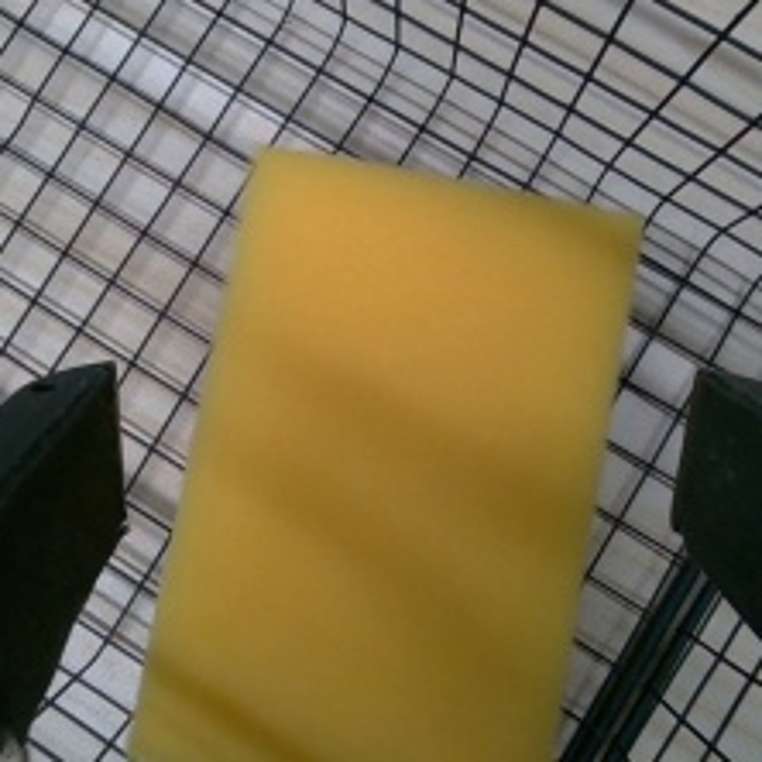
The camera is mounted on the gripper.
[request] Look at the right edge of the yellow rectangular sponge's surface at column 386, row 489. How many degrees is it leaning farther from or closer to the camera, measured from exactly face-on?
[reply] 2 degrees farther from the camera
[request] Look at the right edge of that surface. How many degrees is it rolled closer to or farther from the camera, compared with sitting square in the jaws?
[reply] 3 degrees closer to the camera
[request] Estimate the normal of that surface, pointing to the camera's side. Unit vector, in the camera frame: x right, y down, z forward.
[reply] [0.03, -0.07, -1.00]
